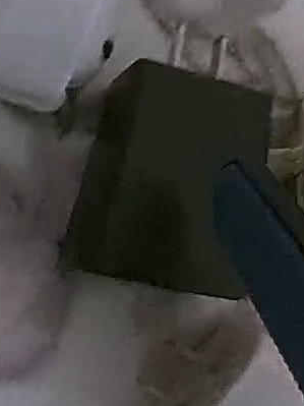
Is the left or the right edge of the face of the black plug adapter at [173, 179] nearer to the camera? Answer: left
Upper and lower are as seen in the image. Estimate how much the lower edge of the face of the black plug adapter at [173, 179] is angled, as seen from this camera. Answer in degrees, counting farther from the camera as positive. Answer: -5
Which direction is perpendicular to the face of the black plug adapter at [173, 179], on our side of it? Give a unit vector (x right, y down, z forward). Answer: (0.35, -0.04, -0.94)
